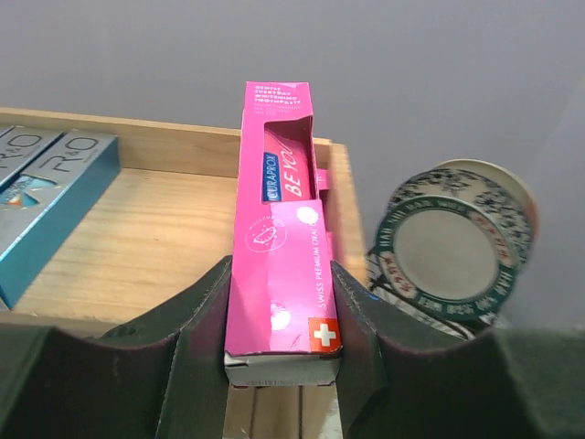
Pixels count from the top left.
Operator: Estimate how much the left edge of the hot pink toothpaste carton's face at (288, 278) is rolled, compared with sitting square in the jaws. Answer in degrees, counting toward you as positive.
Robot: 0
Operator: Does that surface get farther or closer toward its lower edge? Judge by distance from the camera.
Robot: closer
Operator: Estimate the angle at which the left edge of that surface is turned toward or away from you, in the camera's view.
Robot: toward me by 1°
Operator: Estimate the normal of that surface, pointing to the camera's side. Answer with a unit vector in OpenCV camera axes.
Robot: (0.02, -0.64, -0.77)
